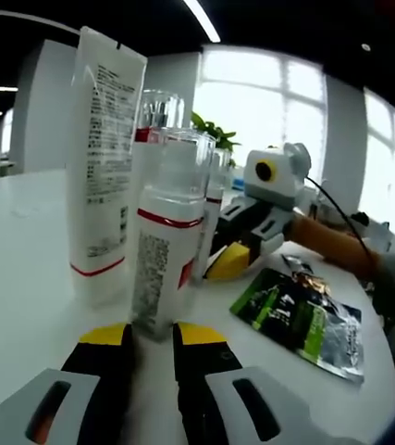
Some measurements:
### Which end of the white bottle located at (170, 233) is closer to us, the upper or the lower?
Upper

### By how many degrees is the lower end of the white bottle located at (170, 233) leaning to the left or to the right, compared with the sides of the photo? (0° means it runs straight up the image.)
10 degrees left

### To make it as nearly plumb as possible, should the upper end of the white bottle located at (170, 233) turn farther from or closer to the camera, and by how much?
Turn it 1 degree closer to the camera

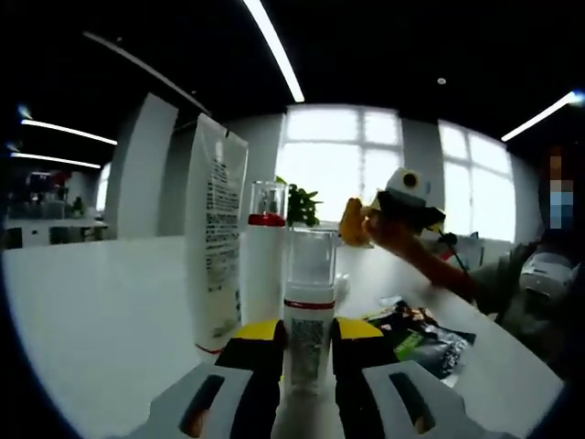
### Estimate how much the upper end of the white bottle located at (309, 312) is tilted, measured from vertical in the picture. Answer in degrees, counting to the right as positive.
1

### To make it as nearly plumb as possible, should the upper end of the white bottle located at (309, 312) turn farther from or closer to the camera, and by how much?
Turn it 2 degrees closer to the camera

